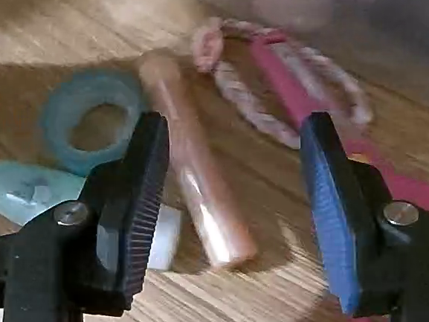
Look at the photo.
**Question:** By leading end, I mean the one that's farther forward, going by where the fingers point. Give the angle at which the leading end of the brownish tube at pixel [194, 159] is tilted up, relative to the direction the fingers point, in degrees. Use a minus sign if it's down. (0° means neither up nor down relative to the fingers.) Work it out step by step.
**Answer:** Ends: upper [156, 50]; lower [235, 266]
Axis, lower to upper (right, down, forward): (-0.34, -0.88, 0.34)
Fingers: (0.03, -0.55, 0.84)
Result: 36

